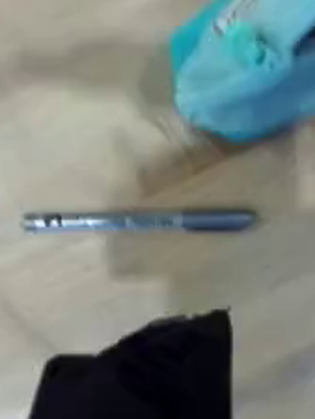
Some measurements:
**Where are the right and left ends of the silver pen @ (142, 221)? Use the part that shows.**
(256, 220) and (23, 222)

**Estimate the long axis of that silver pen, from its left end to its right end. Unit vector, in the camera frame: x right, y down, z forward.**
x=1.00, y=-0.01, z=-0.07

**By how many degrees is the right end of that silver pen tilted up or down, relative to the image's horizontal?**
0 degrees

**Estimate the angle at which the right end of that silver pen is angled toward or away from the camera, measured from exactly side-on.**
Toward by 5 degrees

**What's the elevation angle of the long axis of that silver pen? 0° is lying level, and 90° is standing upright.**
4 degrees

